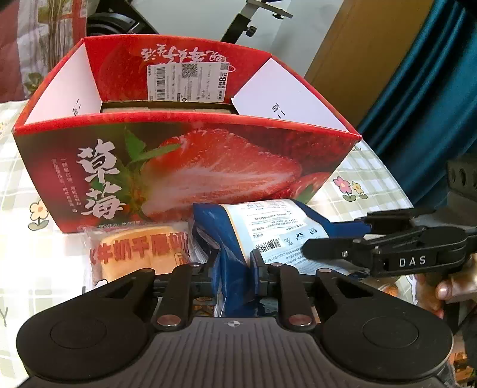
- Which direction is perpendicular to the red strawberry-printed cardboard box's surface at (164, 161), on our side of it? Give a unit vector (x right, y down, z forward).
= x=0.33, y=0.78, z=-0.53
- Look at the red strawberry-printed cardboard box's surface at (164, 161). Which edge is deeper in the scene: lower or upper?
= lower
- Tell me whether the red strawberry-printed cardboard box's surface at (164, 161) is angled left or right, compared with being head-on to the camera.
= right
